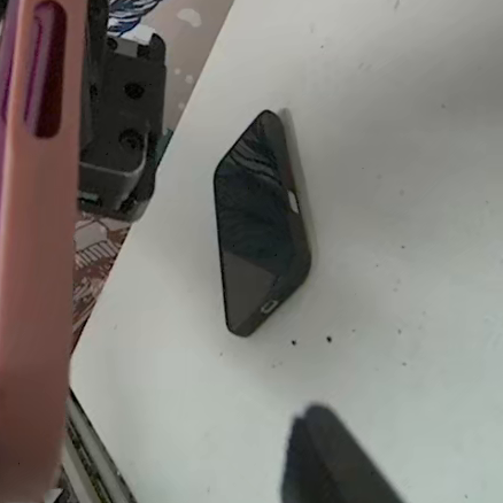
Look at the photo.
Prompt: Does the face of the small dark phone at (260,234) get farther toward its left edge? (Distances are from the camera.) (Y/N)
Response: Y

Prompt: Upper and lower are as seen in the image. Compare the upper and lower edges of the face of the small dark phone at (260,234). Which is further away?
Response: Upper

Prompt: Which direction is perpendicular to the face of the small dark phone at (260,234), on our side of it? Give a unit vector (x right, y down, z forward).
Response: [-0.79, -0.38, -0.49]

